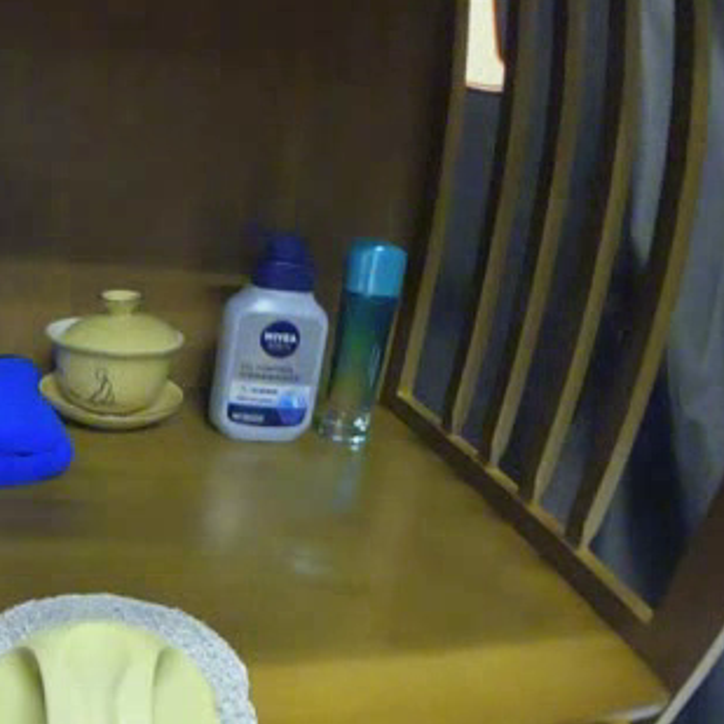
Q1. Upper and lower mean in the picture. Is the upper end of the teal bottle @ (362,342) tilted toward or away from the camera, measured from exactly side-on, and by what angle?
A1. 19° toward.

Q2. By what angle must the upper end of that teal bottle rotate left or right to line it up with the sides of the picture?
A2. Turn it 11° left.

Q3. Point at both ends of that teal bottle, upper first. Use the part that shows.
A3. (381,239) and (340,445)

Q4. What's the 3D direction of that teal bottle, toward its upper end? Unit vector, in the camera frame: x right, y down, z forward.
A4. [0.18, -0.92, -0.34]

